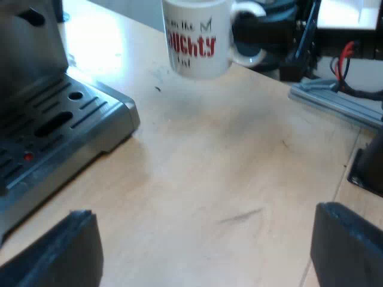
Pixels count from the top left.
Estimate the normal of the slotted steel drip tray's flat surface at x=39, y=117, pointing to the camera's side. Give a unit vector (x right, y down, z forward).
(0.12, -0.69, -0.72)
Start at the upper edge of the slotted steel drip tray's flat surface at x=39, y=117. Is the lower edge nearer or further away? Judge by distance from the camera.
nearer
